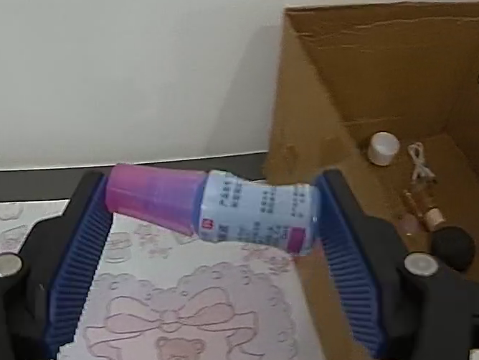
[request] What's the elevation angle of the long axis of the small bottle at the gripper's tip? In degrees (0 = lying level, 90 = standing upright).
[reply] 4 deg
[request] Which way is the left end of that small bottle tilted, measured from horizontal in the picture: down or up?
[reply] up
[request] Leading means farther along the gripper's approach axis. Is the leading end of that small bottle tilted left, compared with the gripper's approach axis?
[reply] yes
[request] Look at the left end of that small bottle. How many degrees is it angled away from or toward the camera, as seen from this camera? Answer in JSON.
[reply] {"direction": "away", "degrees": 11}
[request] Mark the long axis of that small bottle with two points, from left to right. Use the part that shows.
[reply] (106, 184) and (318, 225)
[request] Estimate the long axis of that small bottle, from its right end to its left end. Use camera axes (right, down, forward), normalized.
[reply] [-0.98, -0.17, 0.14]
